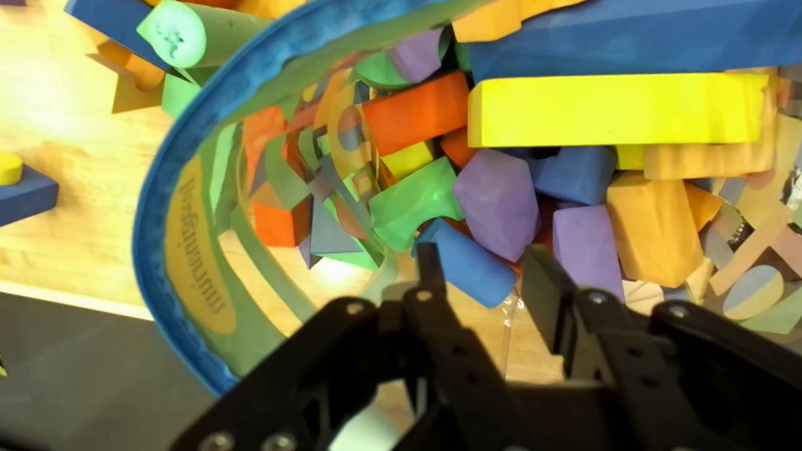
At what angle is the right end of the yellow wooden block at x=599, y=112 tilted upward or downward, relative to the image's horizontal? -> up by 1°
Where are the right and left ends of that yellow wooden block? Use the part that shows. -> x=763, y=110 and x=468, y=114
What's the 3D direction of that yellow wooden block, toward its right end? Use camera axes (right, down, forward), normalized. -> (1.00, 0.00, -0.08)
